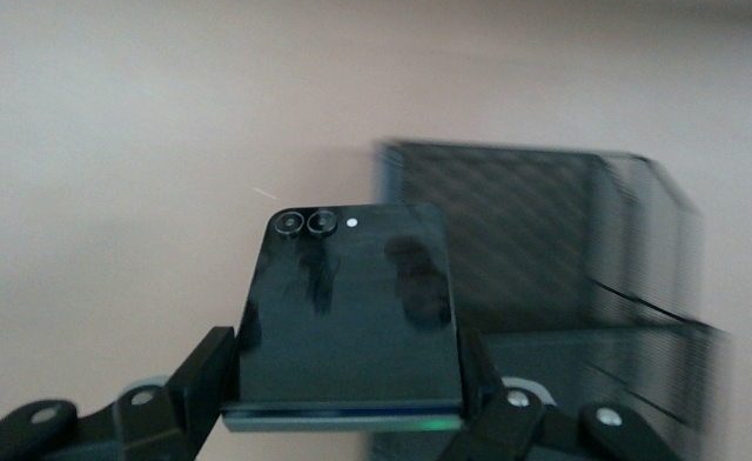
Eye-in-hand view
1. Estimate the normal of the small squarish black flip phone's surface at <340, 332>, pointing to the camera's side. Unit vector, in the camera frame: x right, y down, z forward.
(-0.05, -0.59, -0.80)
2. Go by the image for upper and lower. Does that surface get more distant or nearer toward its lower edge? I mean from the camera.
Nearer.
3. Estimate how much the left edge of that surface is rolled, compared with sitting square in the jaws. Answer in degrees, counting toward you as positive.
-2
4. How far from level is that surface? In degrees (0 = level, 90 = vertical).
46 deg.
